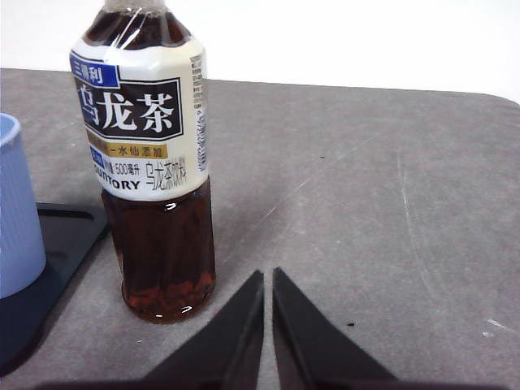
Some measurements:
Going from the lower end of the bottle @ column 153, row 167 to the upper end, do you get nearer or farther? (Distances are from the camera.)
nearer
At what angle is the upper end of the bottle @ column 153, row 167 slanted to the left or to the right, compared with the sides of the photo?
10° left
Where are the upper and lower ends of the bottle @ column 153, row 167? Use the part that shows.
column 123, row 0 and column 180, row 319
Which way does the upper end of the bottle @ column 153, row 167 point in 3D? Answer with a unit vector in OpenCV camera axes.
(0.01, -0.83, -0.56)
